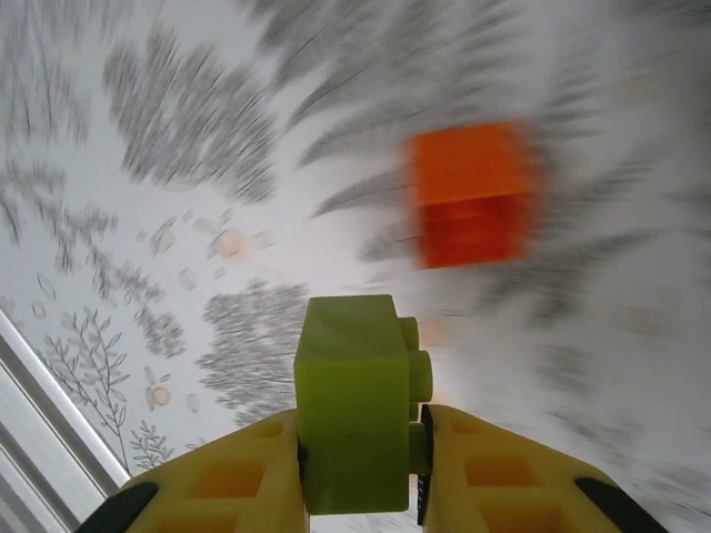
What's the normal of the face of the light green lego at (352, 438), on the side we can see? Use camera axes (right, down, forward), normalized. [0.02, 0.14, -0.99]
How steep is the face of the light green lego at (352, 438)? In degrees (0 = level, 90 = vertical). 10 deg
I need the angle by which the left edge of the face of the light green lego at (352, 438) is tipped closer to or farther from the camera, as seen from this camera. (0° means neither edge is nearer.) closer by 1 deg
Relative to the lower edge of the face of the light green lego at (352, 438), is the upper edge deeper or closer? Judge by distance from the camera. closer
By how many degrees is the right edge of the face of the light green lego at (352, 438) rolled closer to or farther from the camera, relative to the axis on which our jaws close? farther by 1 deg
